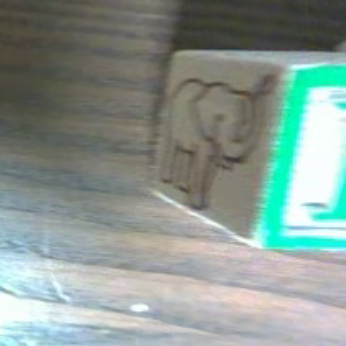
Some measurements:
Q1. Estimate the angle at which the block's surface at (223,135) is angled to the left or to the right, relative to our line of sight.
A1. 58 degrees left

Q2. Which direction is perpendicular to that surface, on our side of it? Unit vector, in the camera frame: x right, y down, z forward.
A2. x=-0.88, y=-0.02, z=-0.48

